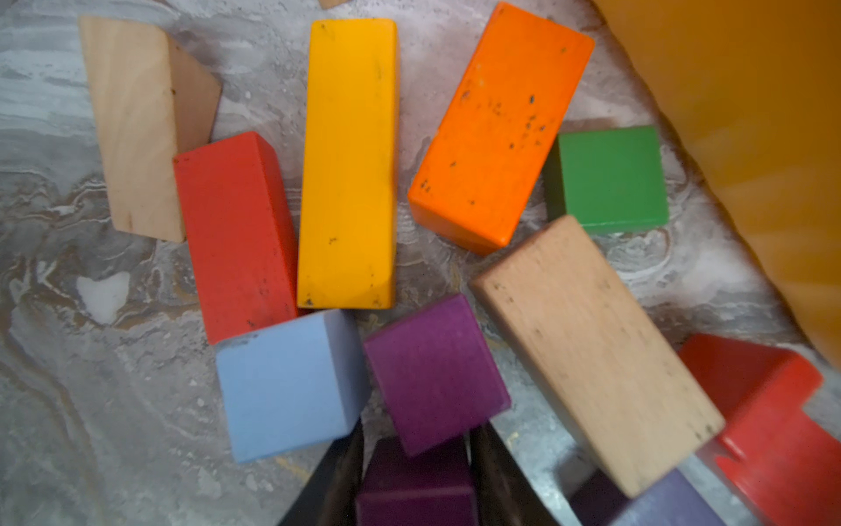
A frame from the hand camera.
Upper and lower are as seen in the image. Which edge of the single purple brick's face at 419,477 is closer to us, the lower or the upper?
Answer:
the lower edge
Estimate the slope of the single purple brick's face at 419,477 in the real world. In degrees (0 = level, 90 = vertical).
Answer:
90 degrees
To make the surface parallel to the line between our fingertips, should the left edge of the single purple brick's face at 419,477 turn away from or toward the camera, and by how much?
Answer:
turn it toward the camera by 5 degrees
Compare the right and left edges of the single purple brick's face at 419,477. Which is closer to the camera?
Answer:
the right edge
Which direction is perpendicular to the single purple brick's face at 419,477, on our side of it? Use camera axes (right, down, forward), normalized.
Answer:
(-0.09, -0.99, 0.09)
